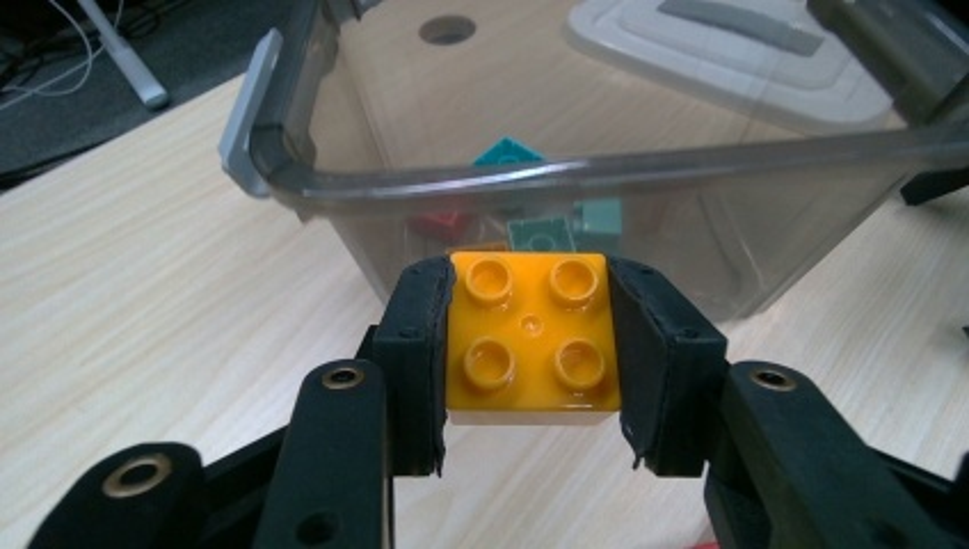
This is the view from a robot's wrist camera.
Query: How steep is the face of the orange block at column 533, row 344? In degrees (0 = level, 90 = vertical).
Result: 9°.
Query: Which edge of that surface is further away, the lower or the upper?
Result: Upper.
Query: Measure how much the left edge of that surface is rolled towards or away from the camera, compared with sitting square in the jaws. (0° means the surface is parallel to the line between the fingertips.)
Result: 1° towards.
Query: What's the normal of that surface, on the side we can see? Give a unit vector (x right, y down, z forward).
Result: [0.03, -0.47, -0.88]
